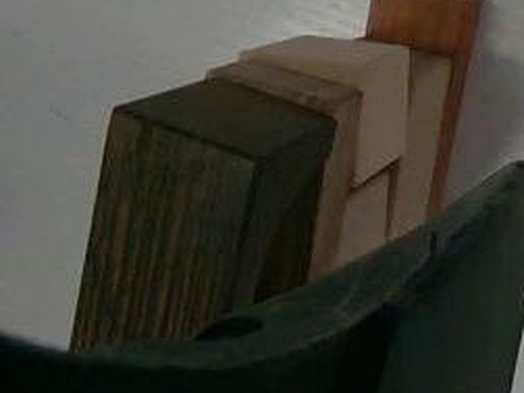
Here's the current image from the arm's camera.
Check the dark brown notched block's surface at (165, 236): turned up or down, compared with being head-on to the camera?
down
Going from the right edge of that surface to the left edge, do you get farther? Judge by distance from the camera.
yes
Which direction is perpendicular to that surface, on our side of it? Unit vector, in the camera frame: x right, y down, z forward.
(-0.52, 0.30, -0.80)
